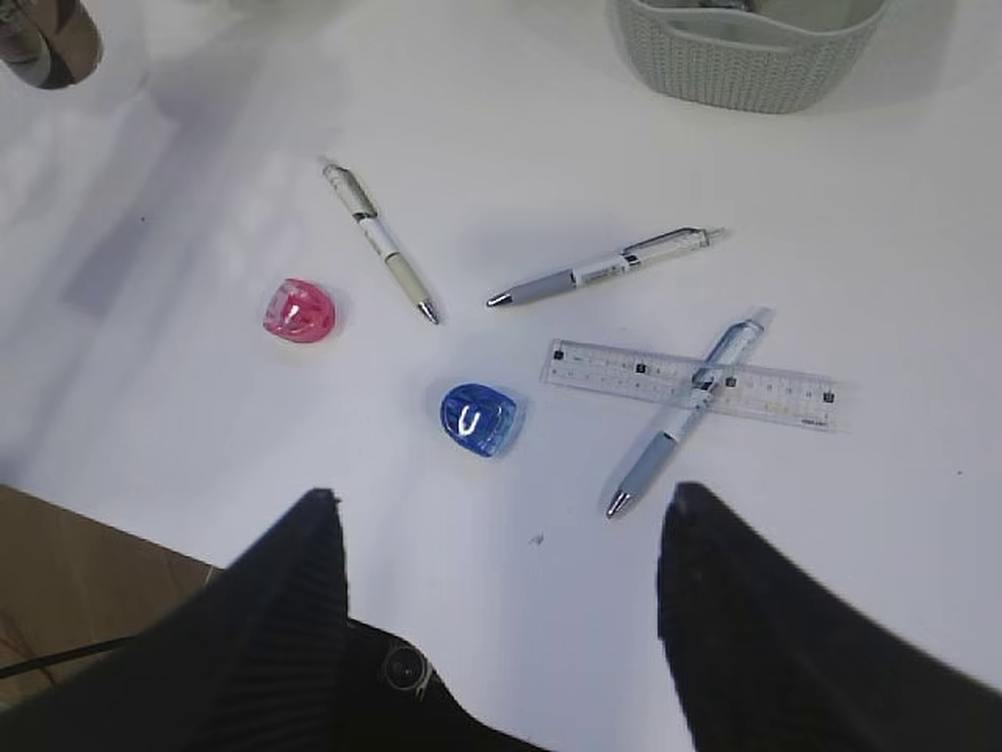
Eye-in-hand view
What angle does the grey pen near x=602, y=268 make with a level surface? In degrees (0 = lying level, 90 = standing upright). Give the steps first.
Ends: right x=723, y=228; left x=487, y=306
Axis, left to right (right, down, forward): [0.95, -0.31, -0.05]
Up: [-0.17, -0.27, -0.95]
Result: 2 degrees
